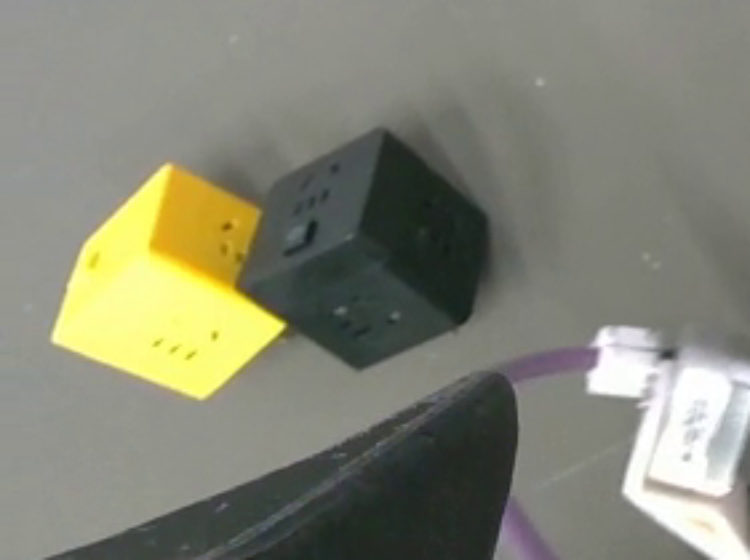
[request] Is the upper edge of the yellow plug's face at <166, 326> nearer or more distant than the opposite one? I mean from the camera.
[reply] nearer
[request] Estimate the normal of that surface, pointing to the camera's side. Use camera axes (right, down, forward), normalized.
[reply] (-0.05, 0.66, -0.75)
